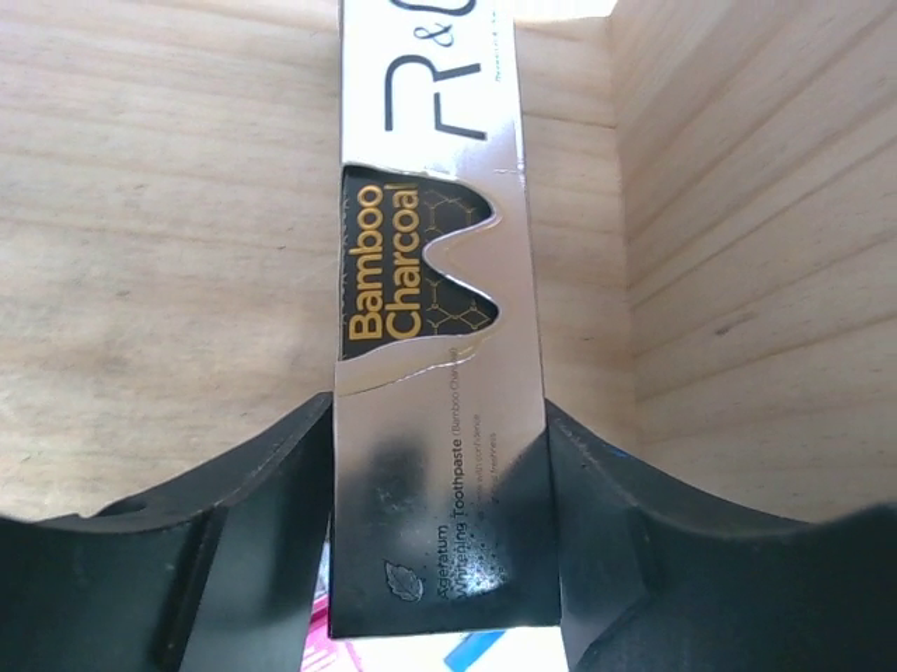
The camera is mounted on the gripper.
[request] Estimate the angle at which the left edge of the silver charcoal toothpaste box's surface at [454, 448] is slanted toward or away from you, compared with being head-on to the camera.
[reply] Toward me by 7°
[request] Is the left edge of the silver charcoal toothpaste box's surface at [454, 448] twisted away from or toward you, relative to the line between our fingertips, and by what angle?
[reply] Toward me by 6°
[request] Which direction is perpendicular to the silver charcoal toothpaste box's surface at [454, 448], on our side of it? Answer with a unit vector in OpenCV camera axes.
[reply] (0.11, -0.32, -0.94)
